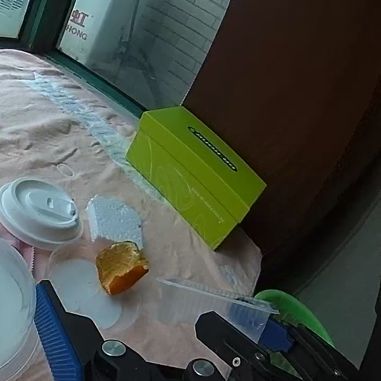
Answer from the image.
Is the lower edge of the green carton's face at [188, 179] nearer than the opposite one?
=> no
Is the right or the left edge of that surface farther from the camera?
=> left
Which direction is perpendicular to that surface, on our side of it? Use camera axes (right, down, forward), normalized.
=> (-0.42, 0.24, -0.88)
